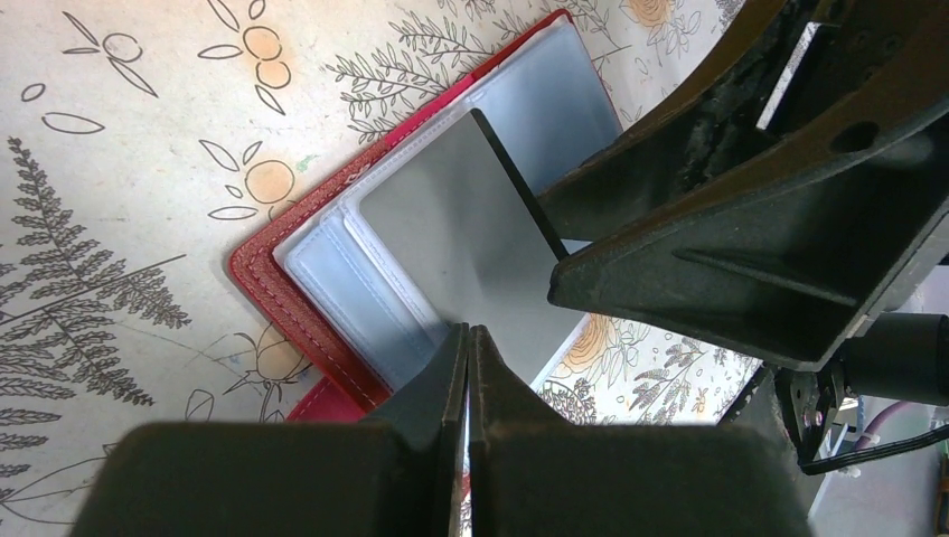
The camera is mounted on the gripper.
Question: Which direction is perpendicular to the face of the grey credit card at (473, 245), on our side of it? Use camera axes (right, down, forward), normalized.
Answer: x=0.56, y=-0.01, z=-0.83

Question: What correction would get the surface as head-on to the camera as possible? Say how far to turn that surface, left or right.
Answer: Turn it 34° left

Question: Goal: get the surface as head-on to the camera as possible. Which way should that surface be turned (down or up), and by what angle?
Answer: Turn it 3° down

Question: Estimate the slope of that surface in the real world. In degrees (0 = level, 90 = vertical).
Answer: 4°

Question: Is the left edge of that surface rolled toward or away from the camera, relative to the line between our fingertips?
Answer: Toward

